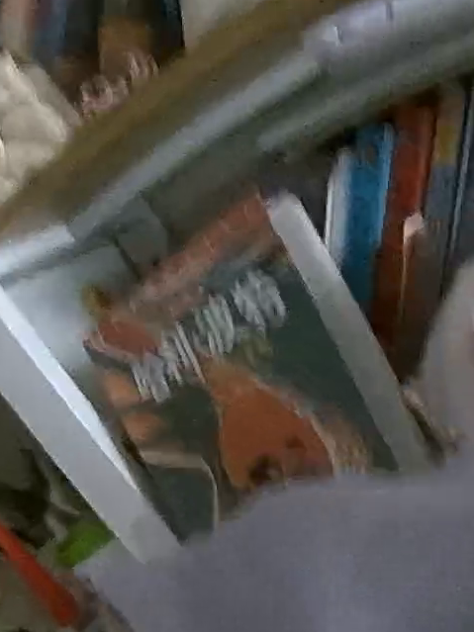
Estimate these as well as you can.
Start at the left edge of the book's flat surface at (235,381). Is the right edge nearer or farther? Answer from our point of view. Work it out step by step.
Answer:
Normal (right, down, forward): [-0.58, 0.14, -0.80]
Result: nearer
